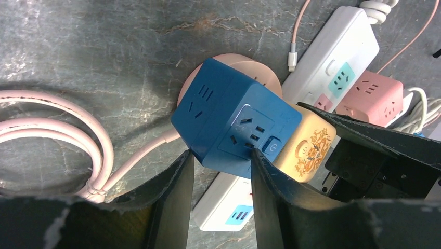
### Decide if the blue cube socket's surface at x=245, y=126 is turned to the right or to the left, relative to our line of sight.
to the right

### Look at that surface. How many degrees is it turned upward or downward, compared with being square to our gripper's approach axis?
upward by 22 degrees

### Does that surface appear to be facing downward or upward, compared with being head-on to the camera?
downward

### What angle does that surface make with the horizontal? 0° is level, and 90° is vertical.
5 degrees

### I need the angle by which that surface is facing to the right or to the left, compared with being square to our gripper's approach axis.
to the right by 29 degrees

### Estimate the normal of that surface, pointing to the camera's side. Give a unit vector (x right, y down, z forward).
x=0.45, y=0.42, z=-0.79

